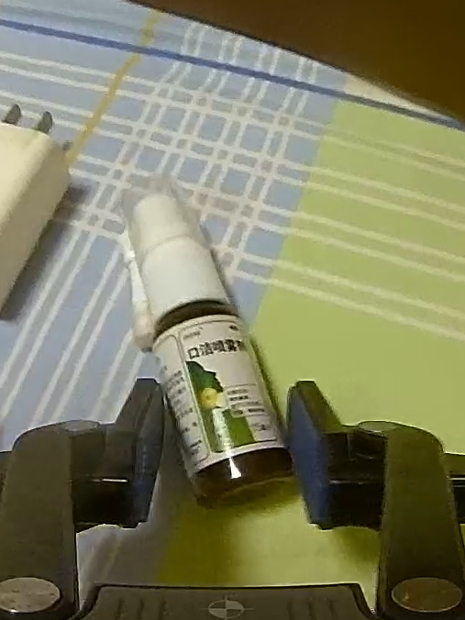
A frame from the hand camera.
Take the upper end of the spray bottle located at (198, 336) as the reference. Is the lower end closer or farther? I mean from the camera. closer
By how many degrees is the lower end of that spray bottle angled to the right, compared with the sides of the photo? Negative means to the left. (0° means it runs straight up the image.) 20
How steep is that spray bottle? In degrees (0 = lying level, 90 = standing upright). 9 degrees
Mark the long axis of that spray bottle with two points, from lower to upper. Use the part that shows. (254, 490) and (144, 182)
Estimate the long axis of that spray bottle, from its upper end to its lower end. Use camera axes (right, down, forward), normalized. x=0.31, y=0.78, z=-0.54
